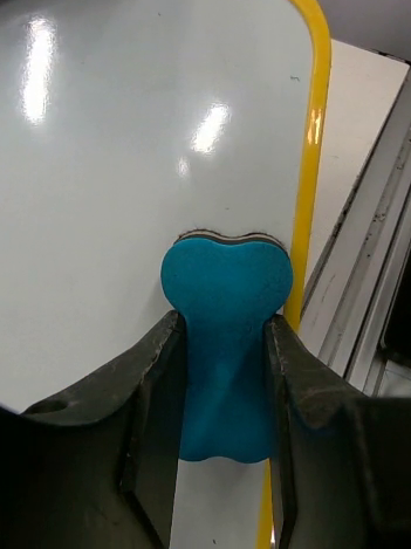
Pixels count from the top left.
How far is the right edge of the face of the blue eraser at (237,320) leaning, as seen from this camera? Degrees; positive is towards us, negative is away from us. 3
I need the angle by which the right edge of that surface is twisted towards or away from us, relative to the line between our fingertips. 1 degree towards.
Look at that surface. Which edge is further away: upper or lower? Lower.
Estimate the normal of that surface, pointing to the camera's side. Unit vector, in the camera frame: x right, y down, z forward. [-0.12, 0.17, -0.98]
